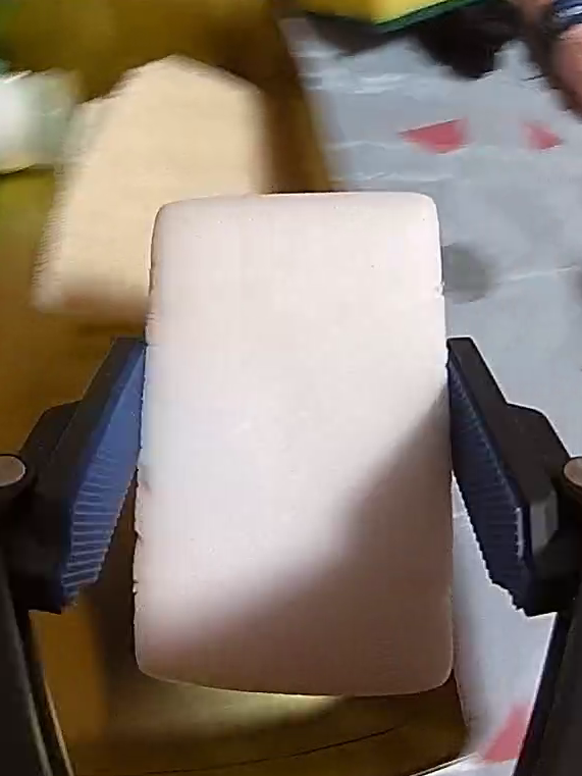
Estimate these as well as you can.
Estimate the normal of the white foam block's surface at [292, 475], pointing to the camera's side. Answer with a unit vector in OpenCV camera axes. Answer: x=-0.01, y=-0.04, z=-1.00
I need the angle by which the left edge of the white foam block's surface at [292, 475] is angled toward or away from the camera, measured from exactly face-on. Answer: 1 degree away.
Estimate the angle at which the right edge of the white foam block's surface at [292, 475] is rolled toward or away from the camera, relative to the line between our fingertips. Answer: 1 degree toward.
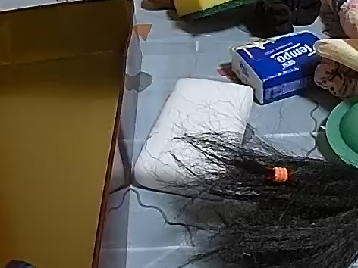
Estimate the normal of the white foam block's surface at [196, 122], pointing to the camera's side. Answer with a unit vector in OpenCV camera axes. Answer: x=-0.04, y=-0.73, z=-0.68
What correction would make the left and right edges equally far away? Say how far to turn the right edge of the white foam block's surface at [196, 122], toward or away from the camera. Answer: Turn it 1 degree away from the camera.
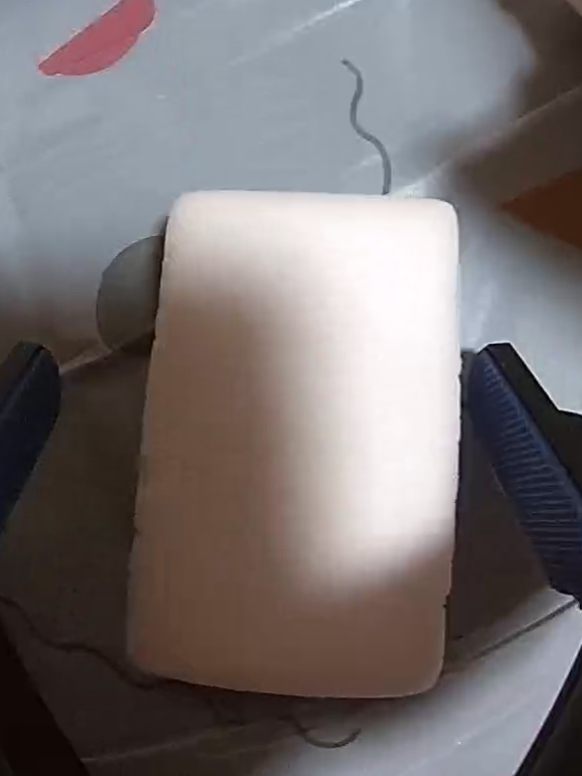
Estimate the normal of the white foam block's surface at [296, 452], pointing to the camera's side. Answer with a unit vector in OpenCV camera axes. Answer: x=-0.07, y=-0.14, z=-0.99
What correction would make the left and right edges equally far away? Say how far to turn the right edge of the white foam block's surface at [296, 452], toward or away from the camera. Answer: Turn it 3 degrees away from the camera.
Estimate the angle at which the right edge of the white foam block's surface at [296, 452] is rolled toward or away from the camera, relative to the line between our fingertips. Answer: 7 degrees toward.
